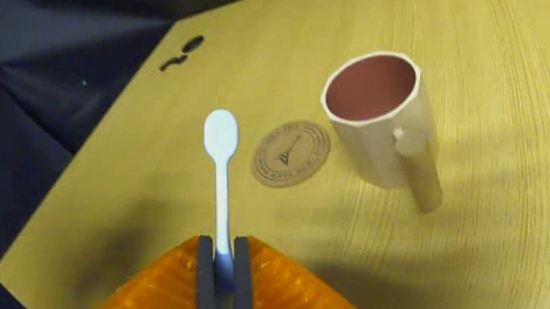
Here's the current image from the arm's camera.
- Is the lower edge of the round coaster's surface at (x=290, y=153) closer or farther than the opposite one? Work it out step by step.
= Normal (right, down, forward): (-0.45, -0.56, -0.70)
Result: Closer
